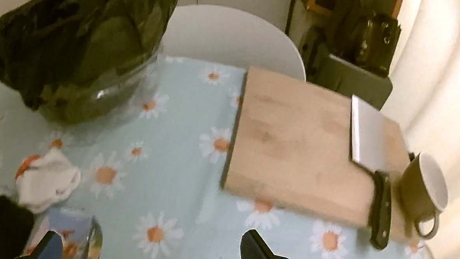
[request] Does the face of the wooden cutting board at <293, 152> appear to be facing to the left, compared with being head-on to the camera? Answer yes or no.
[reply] no
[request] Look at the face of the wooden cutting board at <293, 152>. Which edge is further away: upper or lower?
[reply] upper
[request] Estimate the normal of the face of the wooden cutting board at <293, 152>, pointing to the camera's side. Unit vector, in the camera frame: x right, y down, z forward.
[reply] (0.15, -0.64, -0.75)
